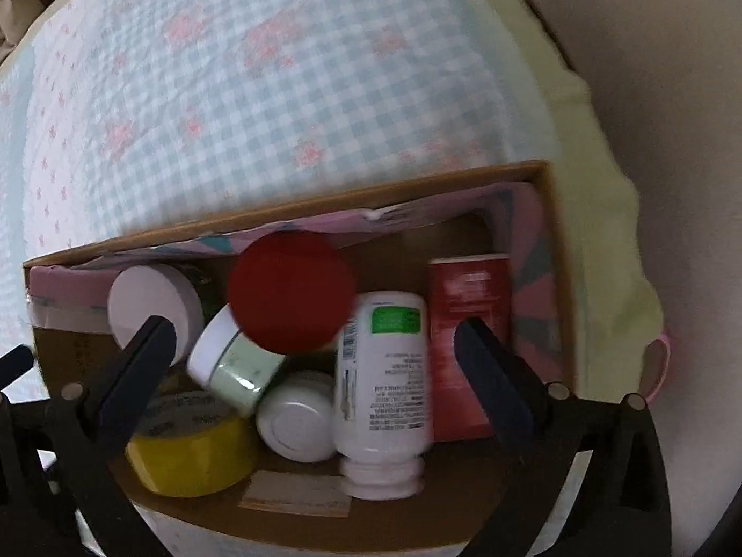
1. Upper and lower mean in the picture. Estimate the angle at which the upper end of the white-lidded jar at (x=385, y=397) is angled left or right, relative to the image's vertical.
Right by 1°.
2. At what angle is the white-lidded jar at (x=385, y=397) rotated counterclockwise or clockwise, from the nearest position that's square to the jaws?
Clockwise by 2°.
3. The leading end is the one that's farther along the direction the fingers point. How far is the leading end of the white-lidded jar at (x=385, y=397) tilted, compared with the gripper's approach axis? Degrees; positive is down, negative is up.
-51
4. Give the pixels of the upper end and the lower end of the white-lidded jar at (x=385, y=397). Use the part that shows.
(x=384, y=291) and (x=380, y=500)
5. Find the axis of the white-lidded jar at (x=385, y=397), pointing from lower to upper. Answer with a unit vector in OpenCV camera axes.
x=-0.03, y=-0.97, z=0.25
